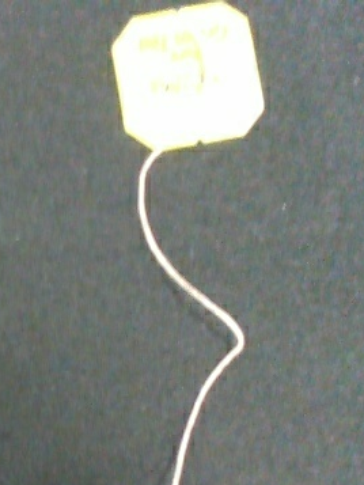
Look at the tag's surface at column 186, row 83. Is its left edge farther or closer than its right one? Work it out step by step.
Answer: Normal (right, down, forward): [0.25, -0.10, -0.96]
Result: Closer
